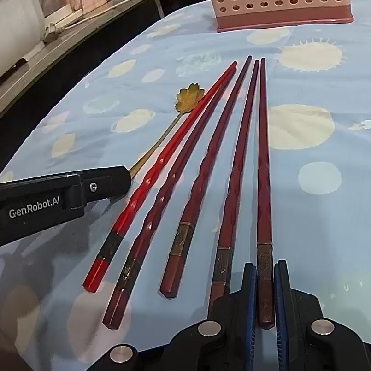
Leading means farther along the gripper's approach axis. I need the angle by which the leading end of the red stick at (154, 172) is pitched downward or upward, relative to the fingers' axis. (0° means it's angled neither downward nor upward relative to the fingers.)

41 deg up

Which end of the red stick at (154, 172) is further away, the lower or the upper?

Upper

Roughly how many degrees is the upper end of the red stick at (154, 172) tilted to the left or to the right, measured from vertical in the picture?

33 deg right

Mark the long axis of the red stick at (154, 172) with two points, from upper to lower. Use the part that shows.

(236, 62) and (87, 290)

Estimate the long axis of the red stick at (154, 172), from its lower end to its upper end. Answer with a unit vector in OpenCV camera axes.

(0.44, -0.76, 0.47)

